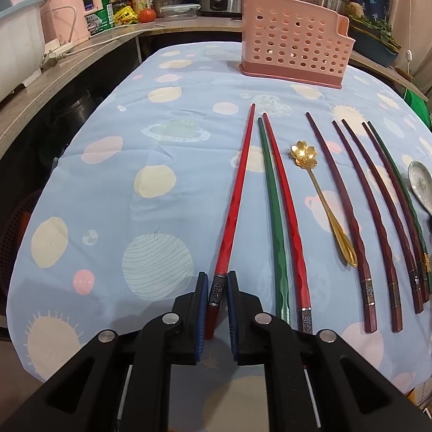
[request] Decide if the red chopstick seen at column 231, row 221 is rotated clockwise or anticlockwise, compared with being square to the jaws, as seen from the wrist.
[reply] Clockwise.
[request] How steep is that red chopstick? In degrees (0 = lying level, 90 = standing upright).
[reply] 0°.
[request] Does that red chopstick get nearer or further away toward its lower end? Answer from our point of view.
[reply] Nearer.
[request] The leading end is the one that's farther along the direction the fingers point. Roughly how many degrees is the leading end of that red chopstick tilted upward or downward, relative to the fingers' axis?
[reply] 47° up.
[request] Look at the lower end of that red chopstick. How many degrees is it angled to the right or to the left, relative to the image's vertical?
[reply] 11° left.
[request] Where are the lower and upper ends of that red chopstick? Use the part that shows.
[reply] column 206, row 339 and column 253, row 103
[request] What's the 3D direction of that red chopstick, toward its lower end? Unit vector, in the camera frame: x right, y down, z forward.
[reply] [-0.21, 0.85, -0.49]
